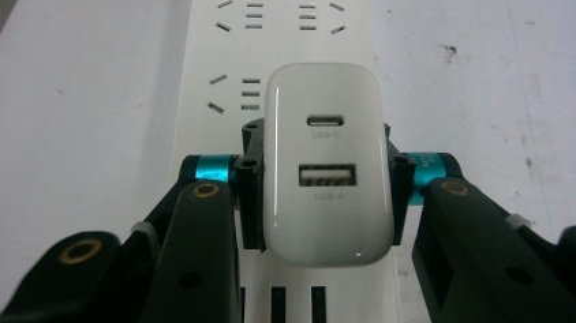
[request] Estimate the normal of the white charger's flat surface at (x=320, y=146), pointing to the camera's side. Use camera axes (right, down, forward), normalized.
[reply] x=-0.06, y=-0.36, z=-0.93
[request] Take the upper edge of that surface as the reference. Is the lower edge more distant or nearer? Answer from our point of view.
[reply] Nearer
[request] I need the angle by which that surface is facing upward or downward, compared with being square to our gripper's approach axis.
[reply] Upward by 39°
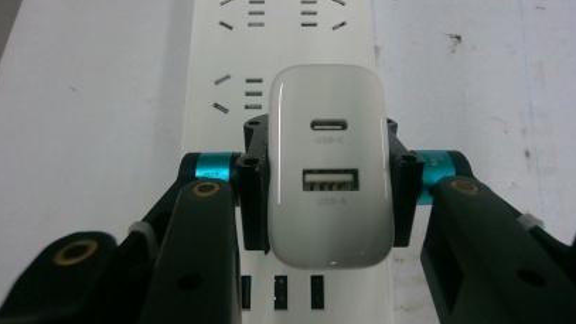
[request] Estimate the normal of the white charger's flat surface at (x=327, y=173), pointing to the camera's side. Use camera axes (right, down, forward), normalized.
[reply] x=-0.04, y=-0.22, z=-0.97
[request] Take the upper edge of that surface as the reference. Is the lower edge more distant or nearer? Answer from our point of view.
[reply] Nearer
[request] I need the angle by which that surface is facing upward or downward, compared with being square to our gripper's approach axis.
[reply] Upward by 32°
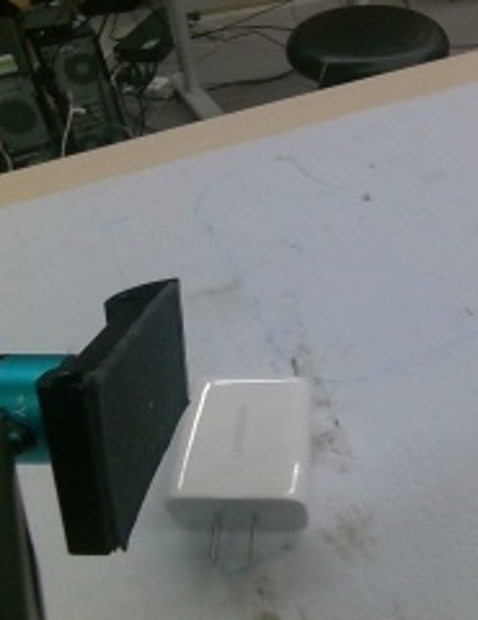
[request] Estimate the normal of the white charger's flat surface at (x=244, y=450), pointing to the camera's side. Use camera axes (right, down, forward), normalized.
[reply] x=-0.07, y=-0.70, z=-0.71
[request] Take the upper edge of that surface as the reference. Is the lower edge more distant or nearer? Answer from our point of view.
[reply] Nearer
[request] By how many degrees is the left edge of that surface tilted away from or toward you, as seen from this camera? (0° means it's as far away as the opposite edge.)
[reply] Away from me by 5°
